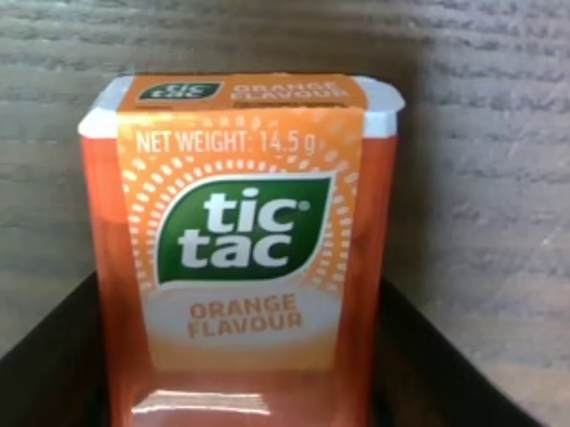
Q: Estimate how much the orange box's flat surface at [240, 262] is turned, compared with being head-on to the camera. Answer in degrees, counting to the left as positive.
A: -1
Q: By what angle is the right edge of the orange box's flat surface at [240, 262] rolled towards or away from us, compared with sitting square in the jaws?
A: 4 deg away
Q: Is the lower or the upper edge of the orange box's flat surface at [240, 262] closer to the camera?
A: upper
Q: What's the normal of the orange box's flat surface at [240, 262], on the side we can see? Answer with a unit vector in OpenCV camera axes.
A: [0.08, 0.43, -0.90]
